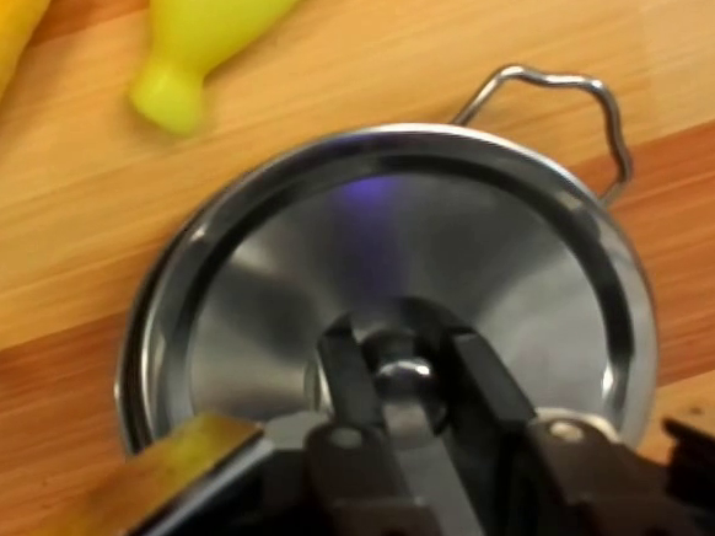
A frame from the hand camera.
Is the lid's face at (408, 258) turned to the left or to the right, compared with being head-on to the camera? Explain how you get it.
Normal (right, down, forward): [0.09, 0.18, -0.98]
Result: right
